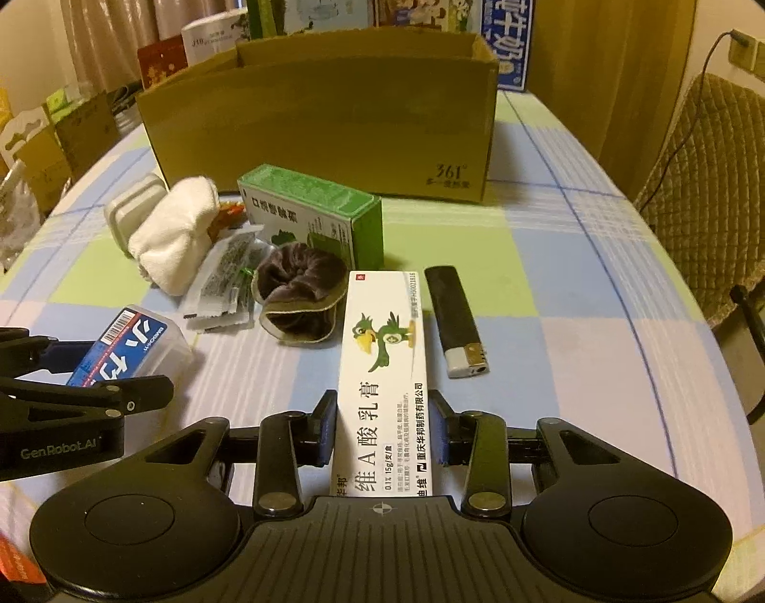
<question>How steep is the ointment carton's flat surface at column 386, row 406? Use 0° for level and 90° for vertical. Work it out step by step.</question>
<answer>Normal (right, down, forward): (-0.03, -0.63, -0.77)
Up: (-0.03, -0.66, -0.75)
Result: 2°</answer>
